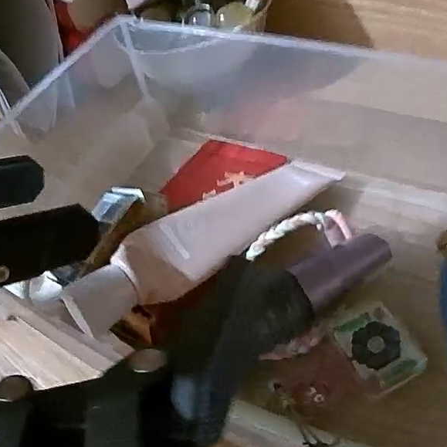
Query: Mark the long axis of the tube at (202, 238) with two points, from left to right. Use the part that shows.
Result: (72, 317) and (333, 158)
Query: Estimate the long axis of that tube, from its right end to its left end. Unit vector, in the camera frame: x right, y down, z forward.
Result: (-0.72, 0.44, -0.54)
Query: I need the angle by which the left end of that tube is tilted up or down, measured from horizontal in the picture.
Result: 31 degrees down.
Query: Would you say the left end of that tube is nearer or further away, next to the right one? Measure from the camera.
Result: Nearer.
